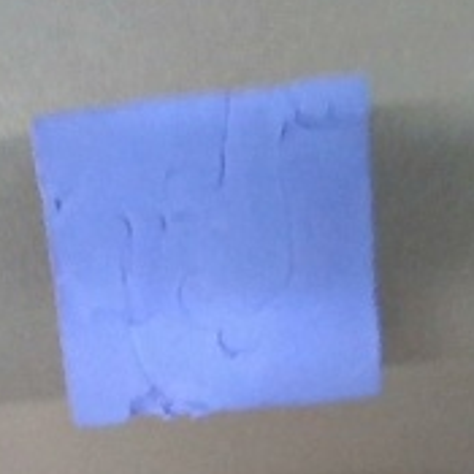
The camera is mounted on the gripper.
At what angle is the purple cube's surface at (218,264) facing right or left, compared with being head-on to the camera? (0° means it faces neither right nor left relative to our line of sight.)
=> Right by 6 deg.
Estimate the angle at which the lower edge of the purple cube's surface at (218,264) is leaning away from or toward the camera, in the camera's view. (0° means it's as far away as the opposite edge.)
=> Away from the camera by 4 deg.
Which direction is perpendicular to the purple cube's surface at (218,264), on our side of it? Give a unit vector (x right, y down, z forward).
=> [0.13, 0.05, -0.99]
